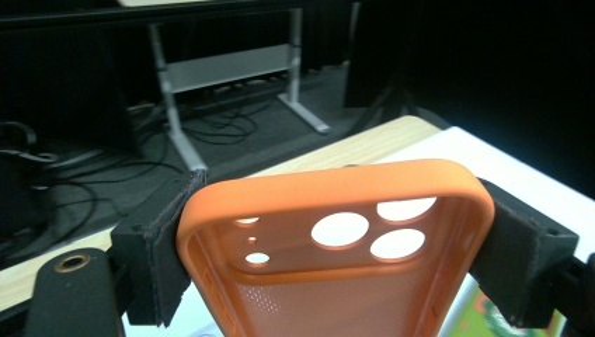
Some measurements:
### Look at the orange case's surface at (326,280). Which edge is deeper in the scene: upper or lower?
lower

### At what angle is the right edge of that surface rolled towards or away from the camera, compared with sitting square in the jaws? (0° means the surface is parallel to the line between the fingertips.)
1 deg away

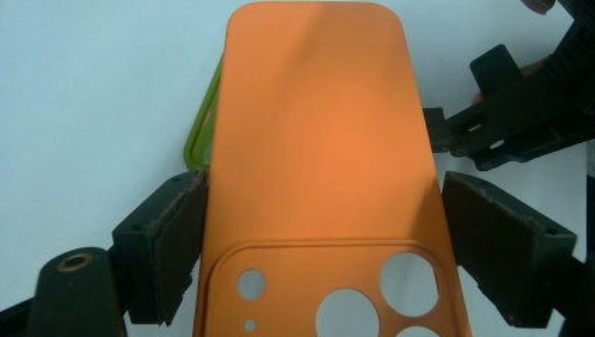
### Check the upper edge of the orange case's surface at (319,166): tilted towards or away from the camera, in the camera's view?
away

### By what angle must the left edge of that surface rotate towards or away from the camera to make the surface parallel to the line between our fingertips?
turn it 1 deg away from the camera

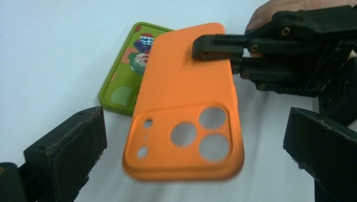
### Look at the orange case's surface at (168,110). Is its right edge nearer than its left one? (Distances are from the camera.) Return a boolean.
true

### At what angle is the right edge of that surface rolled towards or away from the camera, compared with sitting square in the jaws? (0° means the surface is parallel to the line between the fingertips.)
13 deg towards

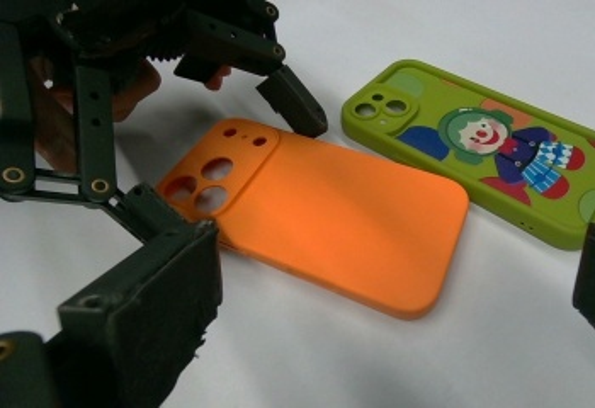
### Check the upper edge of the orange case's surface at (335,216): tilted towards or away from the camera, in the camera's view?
away

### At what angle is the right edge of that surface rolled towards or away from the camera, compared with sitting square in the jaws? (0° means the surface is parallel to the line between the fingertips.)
2 deg towards

